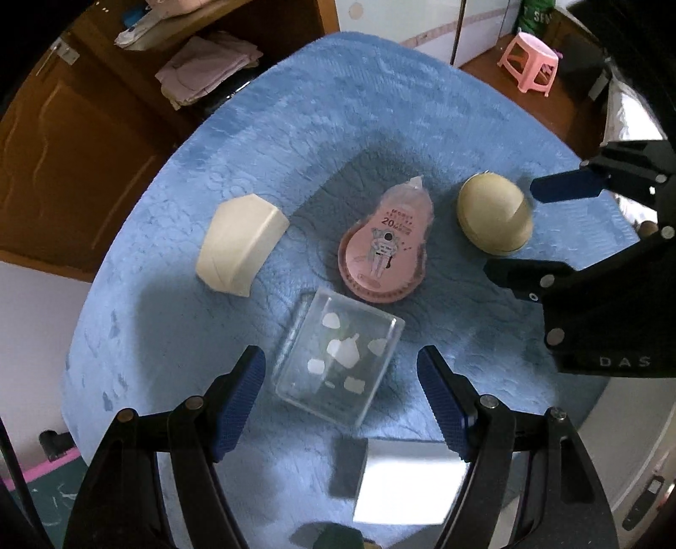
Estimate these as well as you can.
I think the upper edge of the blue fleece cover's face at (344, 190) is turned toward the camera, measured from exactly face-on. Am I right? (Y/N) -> N
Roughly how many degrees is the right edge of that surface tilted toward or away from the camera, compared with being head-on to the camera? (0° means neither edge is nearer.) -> 7 deg toward
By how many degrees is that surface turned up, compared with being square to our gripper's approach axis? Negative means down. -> 23
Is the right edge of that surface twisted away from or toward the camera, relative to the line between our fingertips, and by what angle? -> 8 deg toward
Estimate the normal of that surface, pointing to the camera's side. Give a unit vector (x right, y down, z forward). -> (-0.13, -0.16, -0.98)
